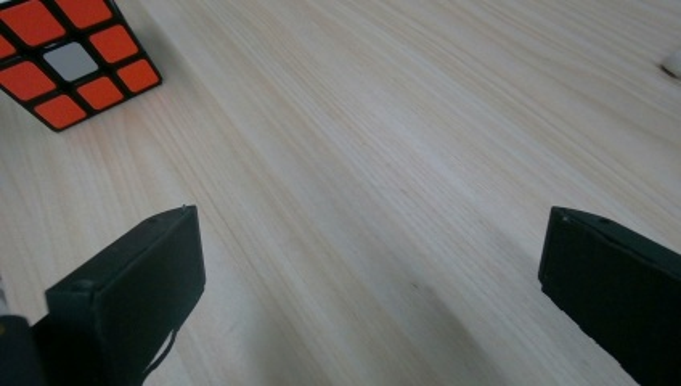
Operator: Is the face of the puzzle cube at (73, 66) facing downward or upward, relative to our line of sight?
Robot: Downward
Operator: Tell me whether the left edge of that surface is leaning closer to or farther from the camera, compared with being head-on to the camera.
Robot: Closer to the camera
